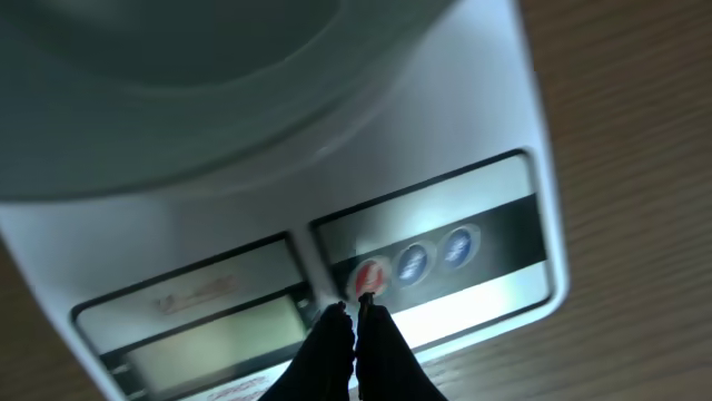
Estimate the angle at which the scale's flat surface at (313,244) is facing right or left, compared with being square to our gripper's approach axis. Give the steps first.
Normal (right, down, forward): (0.12, 0.26, -0.96)
Fingers: (0.01, -0.44, 0.90)
Result: 7° right
